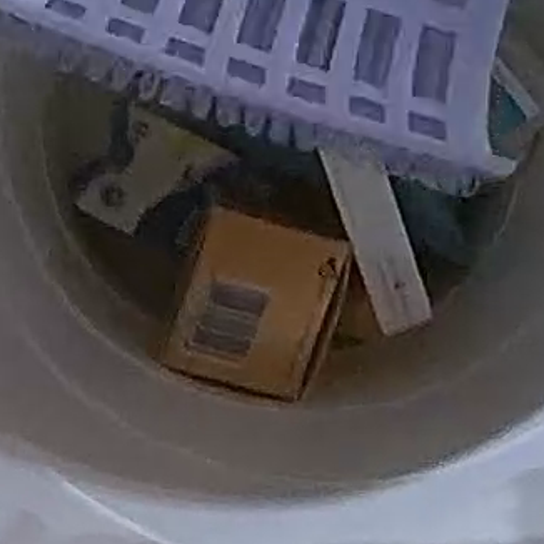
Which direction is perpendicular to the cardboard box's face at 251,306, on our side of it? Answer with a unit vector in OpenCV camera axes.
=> (0.11, 0.23, -0.97)
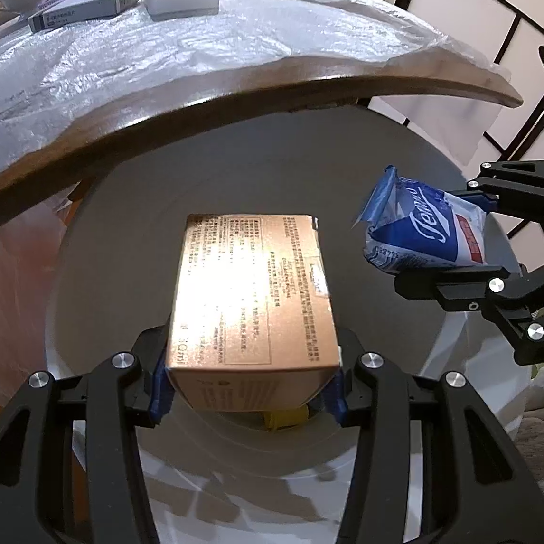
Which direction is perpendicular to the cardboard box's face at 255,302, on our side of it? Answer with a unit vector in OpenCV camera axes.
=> (0.11, -0.58, -0.81)
